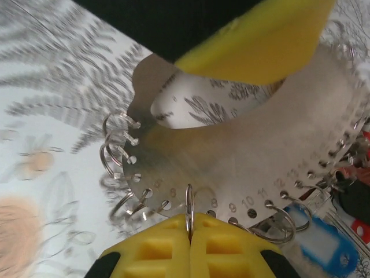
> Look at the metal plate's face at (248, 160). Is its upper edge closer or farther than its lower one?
Farther.
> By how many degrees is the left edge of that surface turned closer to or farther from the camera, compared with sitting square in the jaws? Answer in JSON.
{"direction": "closer", "degrees": 3}
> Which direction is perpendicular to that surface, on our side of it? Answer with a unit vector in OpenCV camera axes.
(0.05, -0.40, -0.91)
